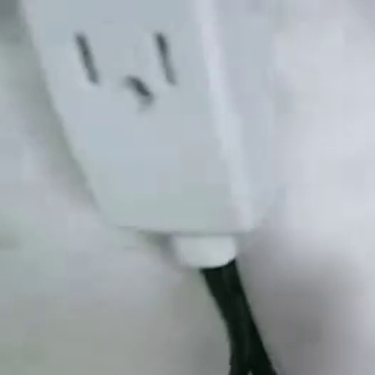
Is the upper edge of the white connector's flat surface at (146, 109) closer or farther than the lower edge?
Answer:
Closer.
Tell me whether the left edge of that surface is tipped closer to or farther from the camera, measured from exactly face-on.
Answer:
Farther.
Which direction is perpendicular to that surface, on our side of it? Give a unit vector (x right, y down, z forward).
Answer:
[-0.22, 0.54, -0.81]
